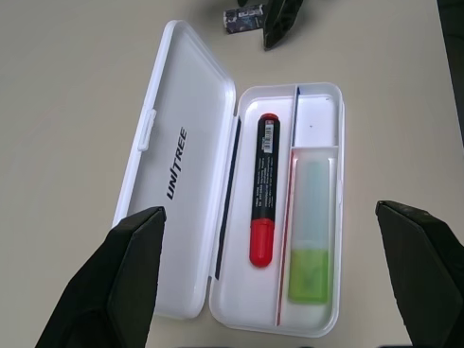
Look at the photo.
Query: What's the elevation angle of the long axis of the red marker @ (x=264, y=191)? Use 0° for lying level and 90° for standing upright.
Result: 1°
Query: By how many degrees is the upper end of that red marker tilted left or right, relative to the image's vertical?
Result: 4° right
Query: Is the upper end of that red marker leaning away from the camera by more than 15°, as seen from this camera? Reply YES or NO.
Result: YES
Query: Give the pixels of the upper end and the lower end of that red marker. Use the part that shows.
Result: (x=269, y=113) and (x=260, y=267)
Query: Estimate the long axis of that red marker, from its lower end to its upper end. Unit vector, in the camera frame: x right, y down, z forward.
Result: x=0.09, y=-0.90, z=0.43
